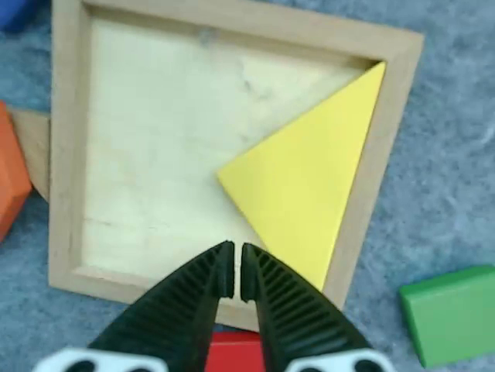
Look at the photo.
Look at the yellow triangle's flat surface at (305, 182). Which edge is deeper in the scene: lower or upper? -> Lower
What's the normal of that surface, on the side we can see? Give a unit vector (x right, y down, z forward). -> (-0.10, 0.26, -0.96)
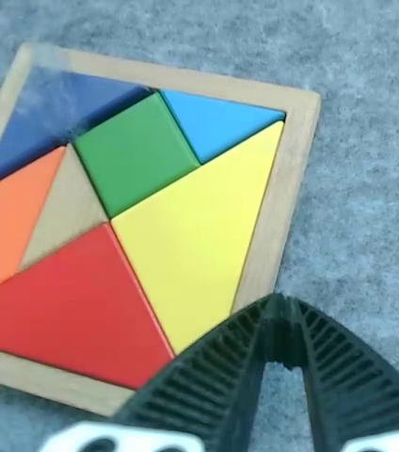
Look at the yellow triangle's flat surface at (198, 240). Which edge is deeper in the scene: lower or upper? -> Upper
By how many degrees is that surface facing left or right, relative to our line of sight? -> 16° left
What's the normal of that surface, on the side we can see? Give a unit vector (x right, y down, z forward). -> (-0.27, -0.22, -0.94)
